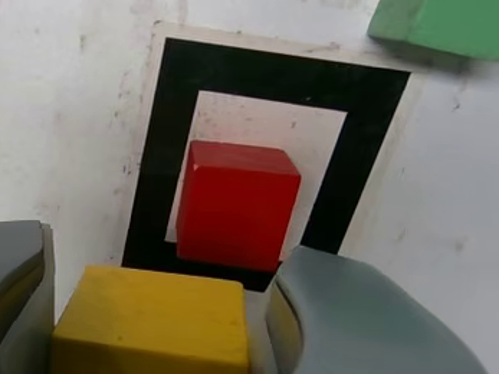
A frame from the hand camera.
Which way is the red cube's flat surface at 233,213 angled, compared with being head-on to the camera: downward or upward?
downward

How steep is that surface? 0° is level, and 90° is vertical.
4 deg

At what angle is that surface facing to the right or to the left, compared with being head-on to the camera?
7 deg to the right

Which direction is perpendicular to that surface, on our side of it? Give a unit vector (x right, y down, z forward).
[0.14, 0.36, -0.92]

